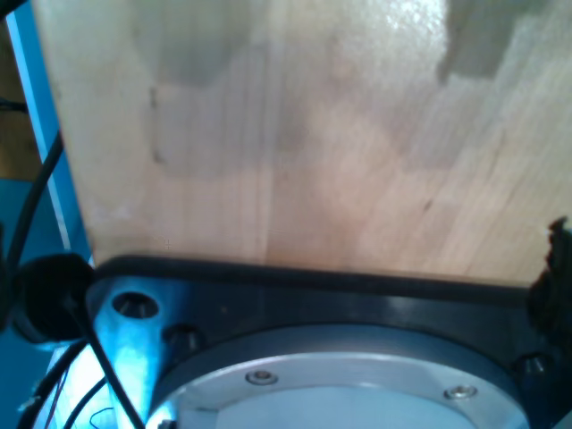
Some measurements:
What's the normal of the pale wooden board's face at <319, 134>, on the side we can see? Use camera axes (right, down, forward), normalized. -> x=-0.03, y=0.68, z=-0.73
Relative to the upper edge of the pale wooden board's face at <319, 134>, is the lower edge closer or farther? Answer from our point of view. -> Farther.
